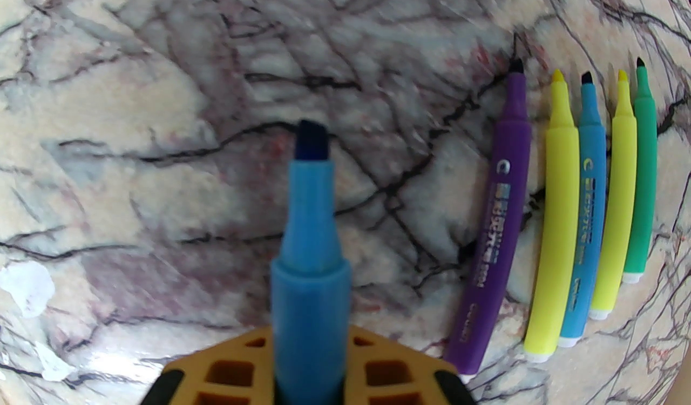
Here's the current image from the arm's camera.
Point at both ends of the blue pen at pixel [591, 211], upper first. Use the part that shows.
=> [585, 72] and [568, 347]
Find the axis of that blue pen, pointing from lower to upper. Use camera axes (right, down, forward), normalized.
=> (0.08, -1.00, -0.01)
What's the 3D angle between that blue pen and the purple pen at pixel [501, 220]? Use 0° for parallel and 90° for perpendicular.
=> 8 deg
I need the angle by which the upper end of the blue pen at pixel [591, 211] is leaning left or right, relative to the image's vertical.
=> 4 deg right
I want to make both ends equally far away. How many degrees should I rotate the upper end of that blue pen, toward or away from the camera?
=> turn it 1 deg away from the camera
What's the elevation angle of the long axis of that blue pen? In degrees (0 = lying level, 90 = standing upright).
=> 2 deg
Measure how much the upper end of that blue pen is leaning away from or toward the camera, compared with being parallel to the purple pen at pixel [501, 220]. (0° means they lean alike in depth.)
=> 5 deg toward
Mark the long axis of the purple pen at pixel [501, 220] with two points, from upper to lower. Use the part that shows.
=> [517, 59] and [456, 374]
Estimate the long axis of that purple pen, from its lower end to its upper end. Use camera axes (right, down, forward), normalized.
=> (0.21, -0.98, 0.00)
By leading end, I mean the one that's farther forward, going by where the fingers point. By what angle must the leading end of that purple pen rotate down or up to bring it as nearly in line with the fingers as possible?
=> turn it 53 deg down
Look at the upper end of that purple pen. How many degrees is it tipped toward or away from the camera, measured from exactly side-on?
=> 2 deg away
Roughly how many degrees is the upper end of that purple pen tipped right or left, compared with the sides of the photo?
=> 11 deg right
